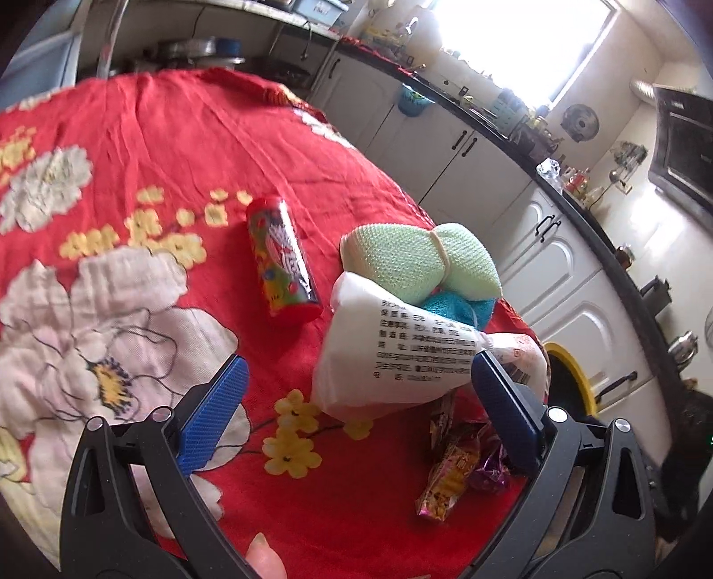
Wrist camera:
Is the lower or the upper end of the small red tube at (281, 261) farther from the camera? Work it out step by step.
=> Ends: upper (263, 196); lower (301, 324)
Axis, lower to upper (right, down, forward): x=-0.38, y=-0.83, z=0.40
Result: the upper end
